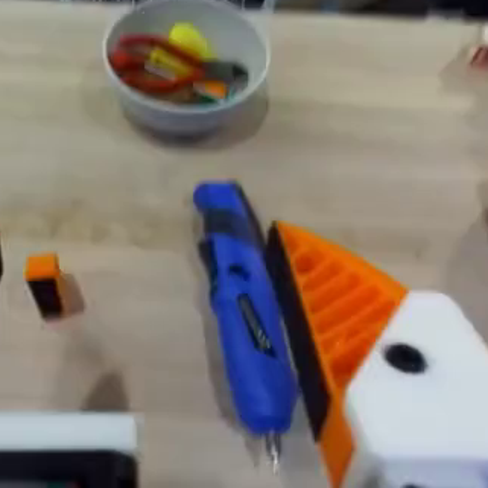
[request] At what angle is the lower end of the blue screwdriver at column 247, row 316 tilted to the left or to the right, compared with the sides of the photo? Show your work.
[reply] Ends: lower column 279, row 470; upper column 219, row 179
Result: 12° to the right
